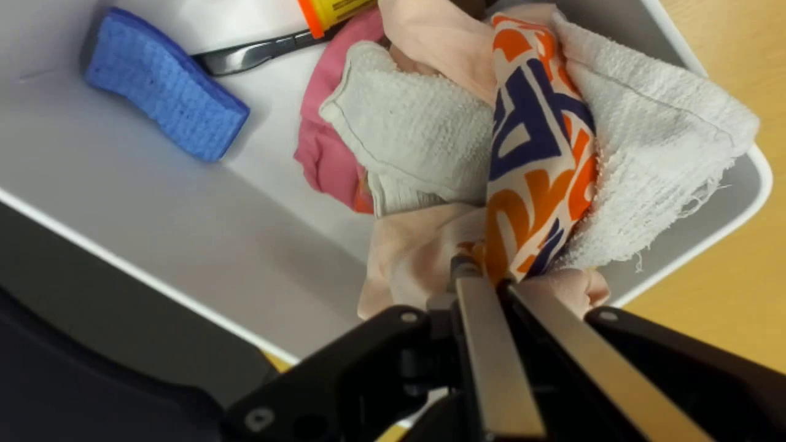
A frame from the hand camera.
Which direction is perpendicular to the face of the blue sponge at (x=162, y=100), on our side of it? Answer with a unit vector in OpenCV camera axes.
[-0.11, 0.64, -0.76]
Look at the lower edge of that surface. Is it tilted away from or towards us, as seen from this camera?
Away.
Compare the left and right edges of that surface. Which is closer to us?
Right.
